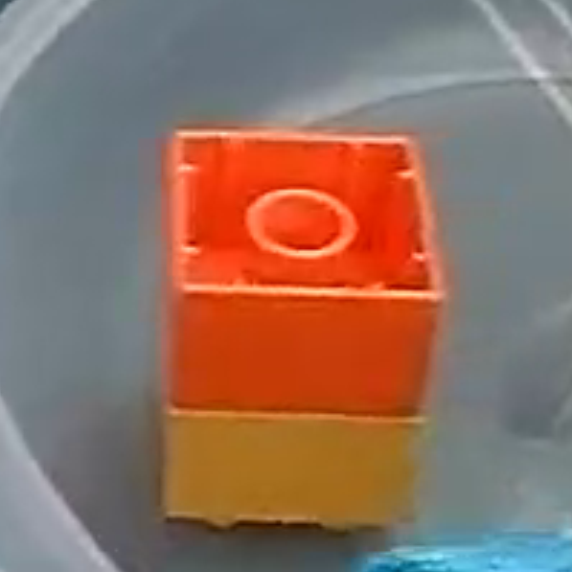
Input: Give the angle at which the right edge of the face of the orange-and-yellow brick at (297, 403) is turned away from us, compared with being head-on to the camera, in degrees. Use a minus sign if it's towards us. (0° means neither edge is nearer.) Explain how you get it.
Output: Normal (right, down, forward): [0.04, 0.64, -0.77]
Result: 3
